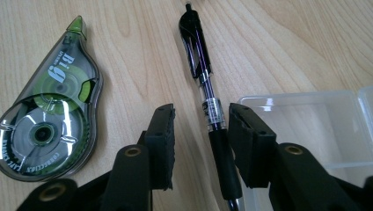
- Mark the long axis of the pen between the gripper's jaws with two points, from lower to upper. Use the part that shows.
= (236, 209) and (184, 4)
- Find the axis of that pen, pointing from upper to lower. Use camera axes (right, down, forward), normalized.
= x=0.21, y=0.94, z=-0.26
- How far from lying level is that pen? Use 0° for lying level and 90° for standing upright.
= 1°.
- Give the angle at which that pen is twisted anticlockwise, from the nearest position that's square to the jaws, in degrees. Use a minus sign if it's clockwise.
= 14
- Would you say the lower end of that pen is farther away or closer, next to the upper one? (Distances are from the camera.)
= Closer.
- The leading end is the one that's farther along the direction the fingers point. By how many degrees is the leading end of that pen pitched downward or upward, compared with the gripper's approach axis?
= 57° up.
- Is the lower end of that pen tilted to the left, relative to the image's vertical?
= No.
